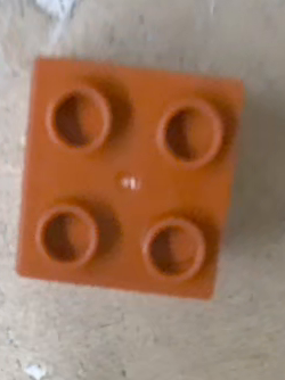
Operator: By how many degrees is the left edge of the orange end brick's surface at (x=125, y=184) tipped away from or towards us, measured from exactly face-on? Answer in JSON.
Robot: {"direction": "towards", "degrees": 2}
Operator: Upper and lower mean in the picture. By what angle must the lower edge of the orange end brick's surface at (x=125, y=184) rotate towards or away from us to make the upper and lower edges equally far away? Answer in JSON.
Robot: {"turn": "towards", "degrees": 5}
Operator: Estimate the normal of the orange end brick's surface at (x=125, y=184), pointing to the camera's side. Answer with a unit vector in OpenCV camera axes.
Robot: x=0.05, y=0.10, z=-0.99
